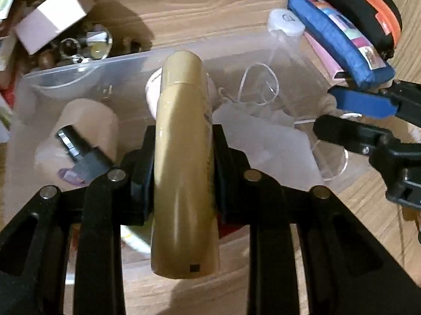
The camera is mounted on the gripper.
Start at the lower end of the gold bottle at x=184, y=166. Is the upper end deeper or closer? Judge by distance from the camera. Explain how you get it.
Ends: upper x=182, y=51; lower x=186, y=279
Axis, lower to upper (right, down, forward): (-0.07, -0.94, 0.34)
Result: deeper
